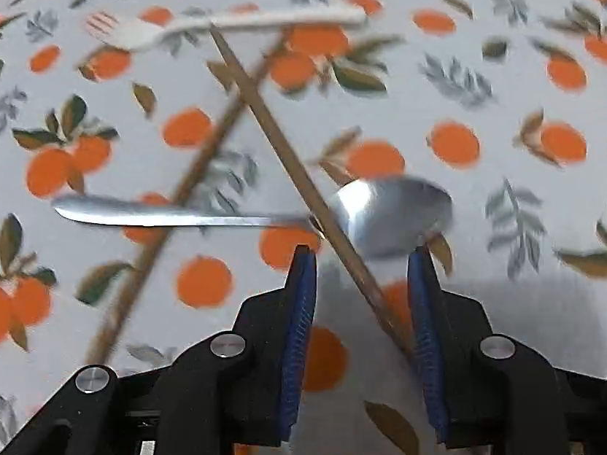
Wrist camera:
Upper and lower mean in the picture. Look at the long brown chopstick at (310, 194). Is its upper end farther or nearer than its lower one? Farther
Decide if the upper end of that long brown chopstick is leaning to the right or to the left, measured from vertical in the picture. To the left
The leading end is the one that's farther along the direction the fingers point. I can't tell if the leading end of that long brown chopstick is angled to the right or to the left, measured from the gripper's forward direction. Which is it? To the left
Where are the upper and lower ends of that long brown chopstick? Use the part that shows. (213, 27) and (414, 356)
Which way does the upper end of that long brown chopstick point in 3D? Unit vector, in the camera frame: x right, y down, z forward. (-0.45, -0.78, 0.42)
